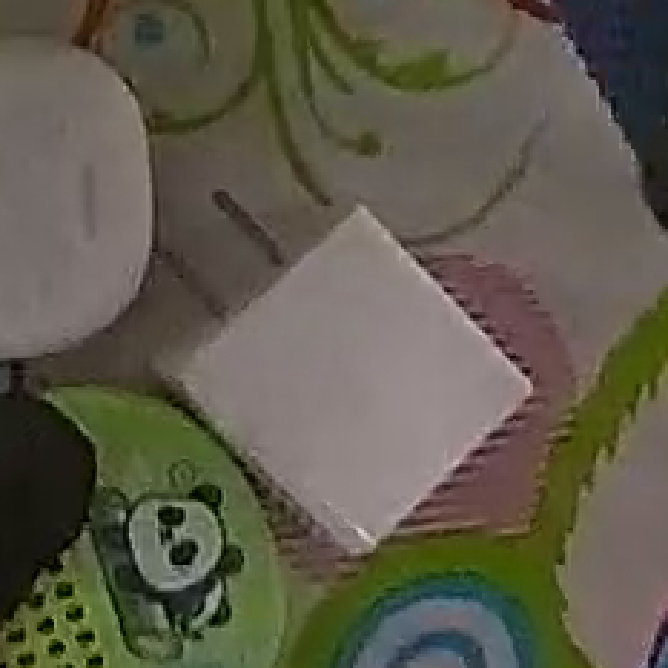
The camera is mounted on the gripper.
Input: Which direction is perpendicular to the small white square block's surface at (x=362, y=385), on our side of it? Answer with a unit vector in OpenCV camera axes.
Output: (0.27, 0.05, -0.96)
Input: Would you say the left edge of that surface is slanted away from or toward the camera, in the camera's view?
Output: toward the camera
